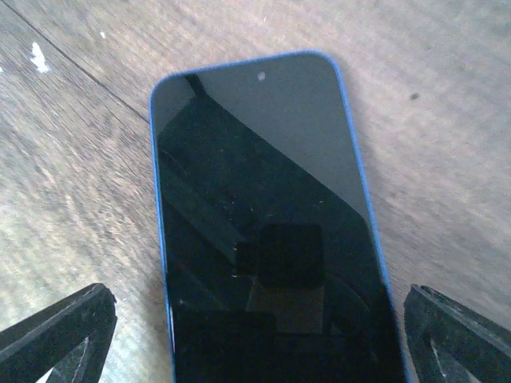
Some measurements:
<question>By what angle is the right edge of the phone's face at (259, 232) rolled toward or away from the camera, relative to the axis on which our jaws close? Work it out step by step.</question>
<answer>Normal (right, down, forward): (-0.03, -0.22, -0.98)
Line between the fingertips: (1.00, 0.00, -0.01)
Result: toward the camera by 1 degree</answer>
